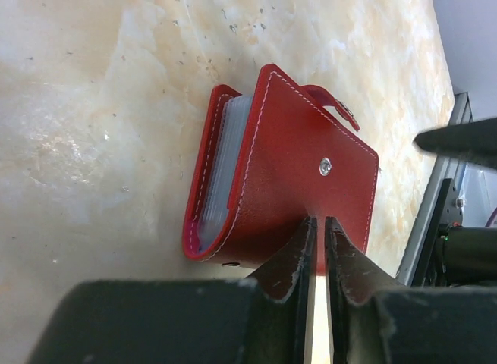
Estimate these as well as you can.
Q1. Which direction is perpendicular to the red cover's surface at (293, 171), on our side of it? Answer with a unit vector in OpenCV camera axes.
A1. (0.65, 0.03, -0.76)

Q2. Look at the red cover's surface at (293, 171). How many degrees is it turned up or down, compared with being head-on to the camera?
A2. down by 1°

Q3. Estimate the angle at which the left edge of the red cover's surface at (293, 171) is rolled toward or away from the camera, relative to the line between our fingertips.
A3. toward by 53°

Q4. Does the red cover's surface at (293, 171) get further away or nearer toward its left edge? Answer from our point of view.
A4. nearer

